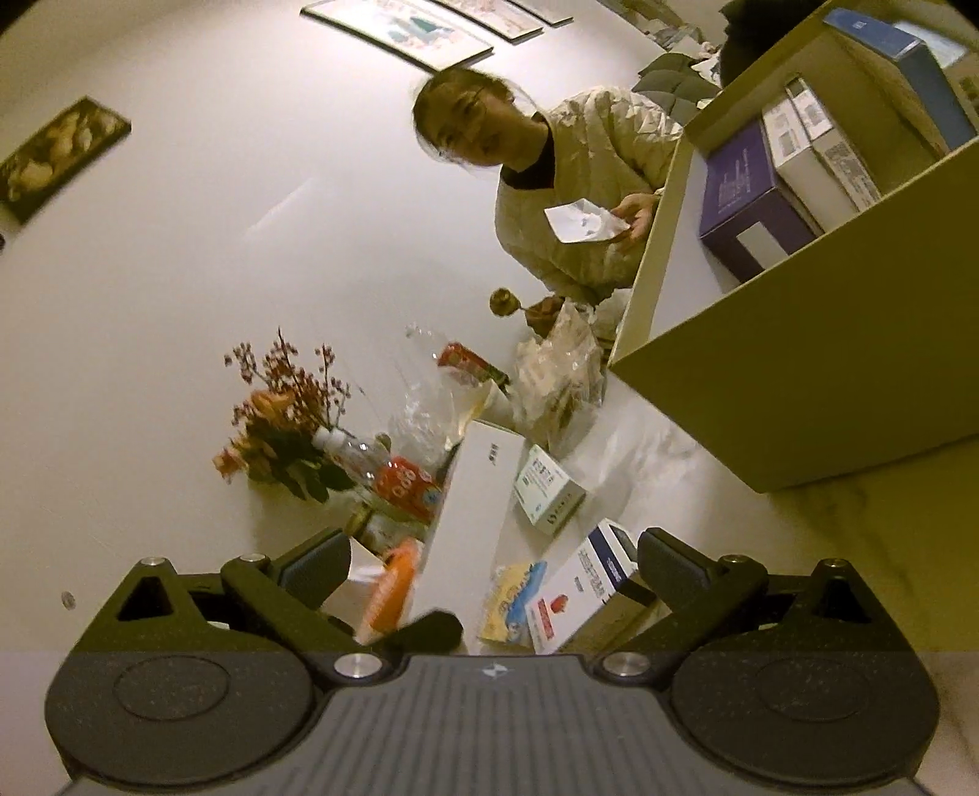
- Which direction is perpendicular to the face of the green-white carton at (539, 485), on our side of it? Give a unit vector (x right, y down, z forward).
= [-0.82, -0.53, -0.20]
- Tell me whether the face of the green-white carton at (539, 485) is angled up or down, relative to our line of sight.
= Up.
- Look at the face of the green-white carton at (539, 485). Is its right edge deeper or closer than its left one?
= Closer.
